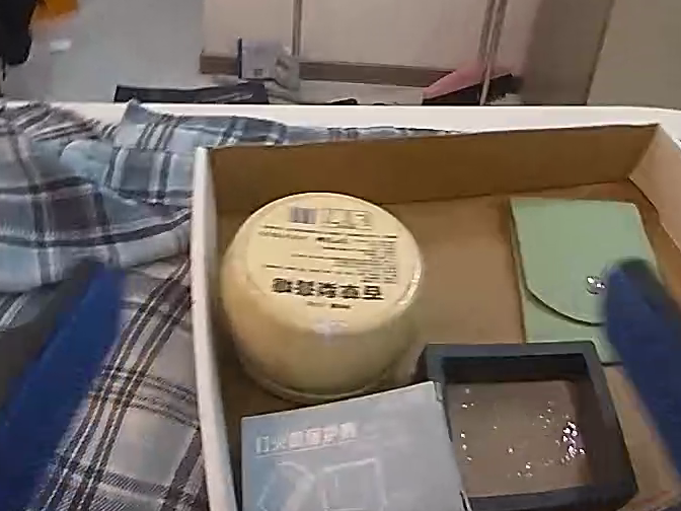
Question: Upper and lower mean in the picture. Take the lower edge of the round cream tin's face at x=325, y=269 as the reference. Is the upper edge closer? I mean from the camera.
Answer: no

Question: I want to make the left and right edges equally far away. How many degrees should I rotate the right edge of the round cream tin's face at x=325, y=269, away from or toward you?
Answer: turn it toward me by 7°

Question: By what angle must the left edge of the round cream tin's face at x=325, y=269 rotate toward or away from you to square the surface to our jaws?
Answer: turn it away from me by 7°

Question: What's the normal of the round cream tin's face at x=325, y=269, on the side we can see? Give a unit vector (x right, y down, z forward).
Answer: (0.11, -0.66, -0.75)

